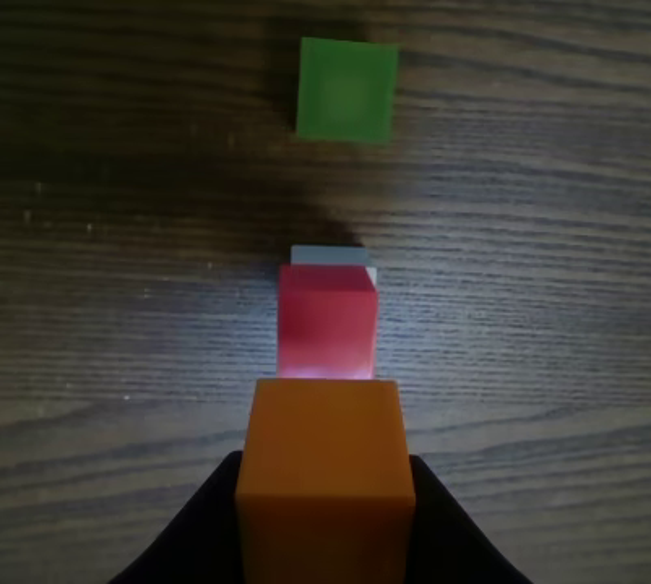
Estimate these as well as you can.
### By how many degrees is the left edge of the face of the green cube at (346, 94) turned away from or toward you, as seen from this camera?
toward me by 6 deg

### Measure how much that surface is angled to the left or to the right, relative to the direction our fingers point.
to the right by 7 deg

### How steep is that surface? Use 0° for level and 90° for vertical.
1 deg

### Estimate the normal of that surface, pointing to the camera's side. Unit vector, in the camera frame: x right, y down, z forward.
(0.06, 0.32, -0.95)

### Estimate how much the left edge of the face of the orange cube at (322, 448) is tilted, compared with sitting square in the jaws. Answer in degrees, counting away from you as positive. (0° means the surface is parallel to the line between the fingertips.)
-2

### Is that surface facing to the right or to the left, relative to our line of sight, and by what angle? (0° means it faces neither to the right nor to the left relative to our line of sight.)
to the right by 2 deg

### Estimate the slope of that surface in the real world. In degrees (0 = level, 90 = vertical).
76 deg

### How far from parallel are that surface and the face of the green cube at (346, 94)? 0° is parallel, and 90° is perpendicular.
77 deg

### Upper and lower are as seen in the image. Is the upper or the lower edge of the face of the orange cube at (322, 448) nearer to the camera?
the lower edge

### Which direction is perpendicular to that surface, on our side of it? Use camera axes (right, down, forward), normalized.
(0.03, -0.85, -0.53)

